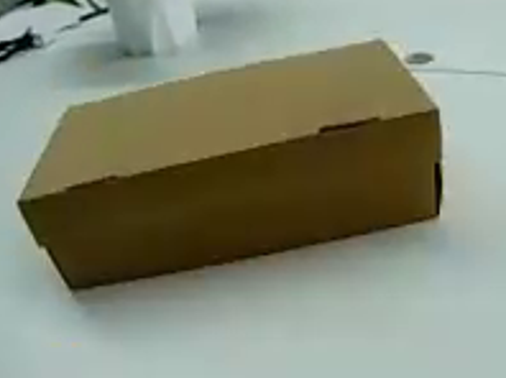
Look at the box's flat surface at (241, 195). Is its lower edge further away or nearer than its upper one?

Further away.

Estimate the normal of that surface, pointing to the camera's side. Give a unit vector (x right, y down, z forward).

x=0.05, y=0.58, z=-0.81

